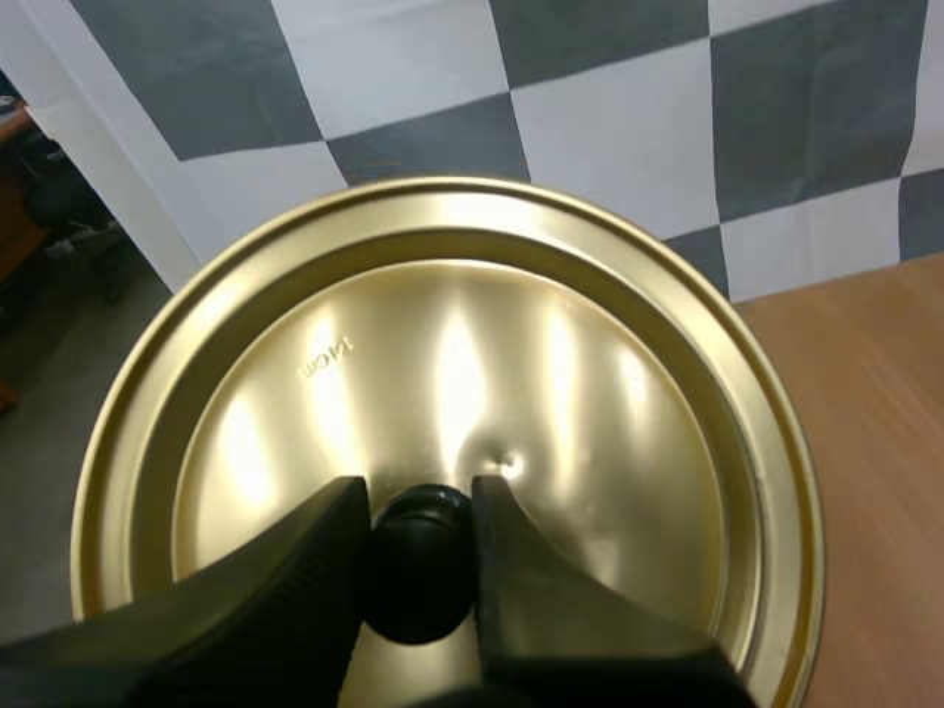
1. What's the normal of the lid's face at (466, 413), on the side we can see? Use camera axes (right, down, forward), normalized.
(-0.07, -0.14, -0.99)
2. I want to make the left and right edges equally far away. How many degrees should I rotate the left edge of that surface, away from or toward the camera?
Turn it toward the camera by 4 deg.
